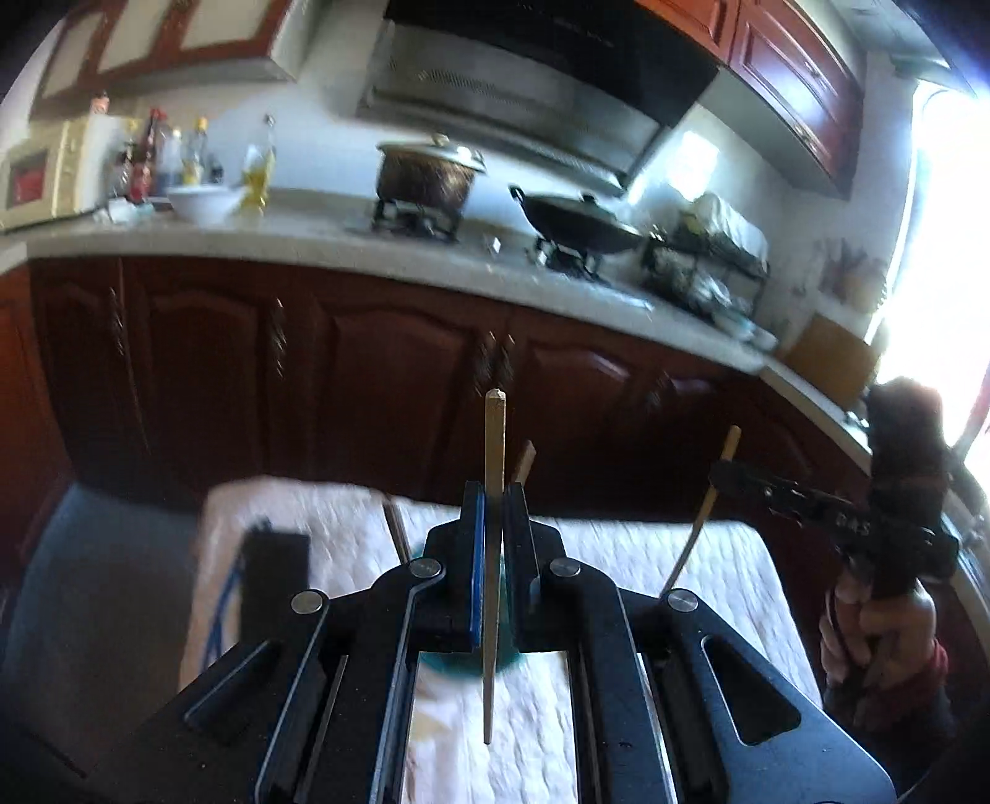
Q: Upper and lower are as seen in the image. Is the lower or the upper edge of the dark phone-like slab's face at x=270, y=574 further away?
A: The upper edge.
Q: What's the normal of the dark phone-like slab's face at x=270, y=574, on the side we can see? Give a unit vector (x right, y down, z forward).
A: (0.31, -0.73, -0.61)
